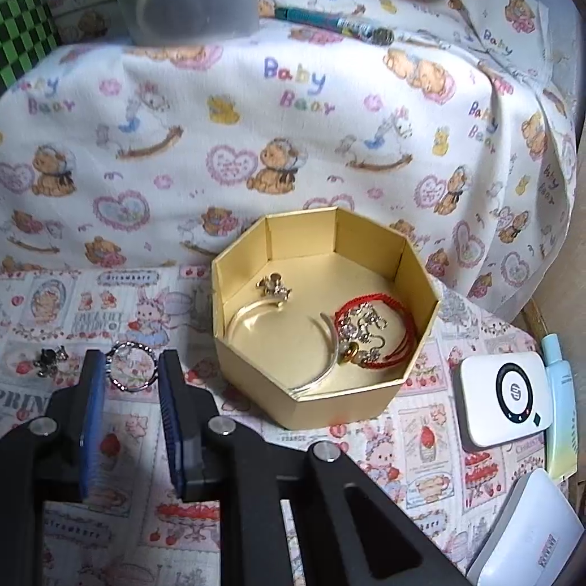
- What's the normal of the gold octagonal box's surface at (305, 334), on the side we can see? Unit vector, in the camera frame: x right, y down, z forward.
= x=0.02, y=-0.65, z=-0.76
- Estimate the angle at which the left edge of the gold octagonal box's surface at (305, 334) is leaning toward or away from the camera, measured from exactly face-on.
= 5 deg toward the camera
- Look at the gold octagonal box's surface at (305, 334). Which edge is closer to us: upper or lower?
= the lower edge
